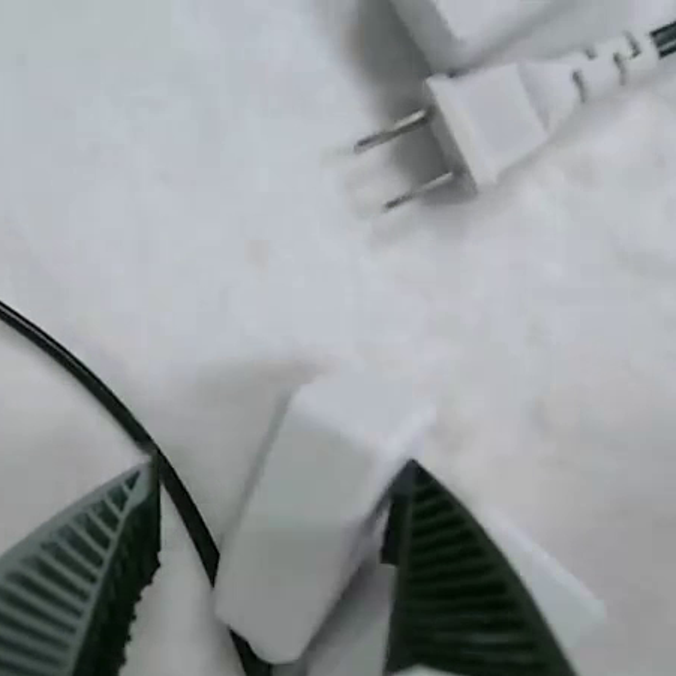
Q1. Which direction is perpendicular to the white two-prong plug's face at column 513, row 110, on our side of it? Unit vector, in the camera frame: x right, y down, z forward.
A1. [0.18, 0.05, -0.98]

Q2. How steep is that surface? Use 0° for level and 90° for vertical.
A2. 6°.

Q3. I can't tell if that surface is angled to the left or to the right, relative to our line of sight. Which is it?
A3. To the right.

